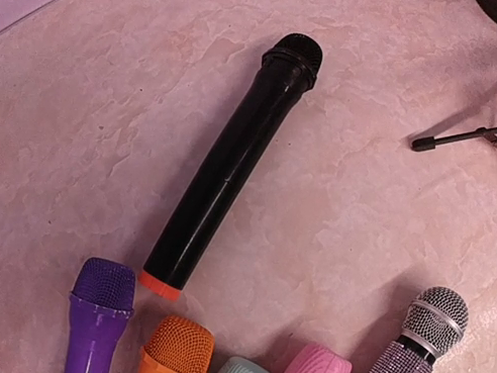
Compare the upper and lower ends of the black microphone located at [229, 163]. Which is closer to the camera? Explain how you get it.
Ends: lower [153, 291]; upper [311, 39]
Axis, upper to lower (right, down, forward): x=-0.50, y=0.84, z=-0.23
Result: lower
